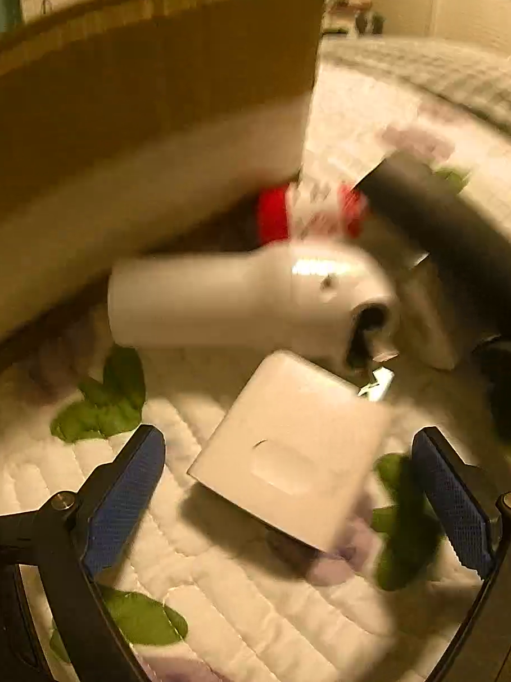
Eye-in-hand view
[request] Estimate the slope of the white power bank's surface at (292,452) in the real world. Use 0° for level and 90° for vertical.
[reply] 8 deg
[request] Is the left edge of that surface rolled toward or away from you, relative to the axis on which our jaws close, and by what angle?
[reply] toward me by 1 deg
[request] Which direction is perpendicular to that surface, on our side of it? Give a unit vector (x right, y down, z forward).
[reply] x=-0.06, y=-0.38, z=-0.92
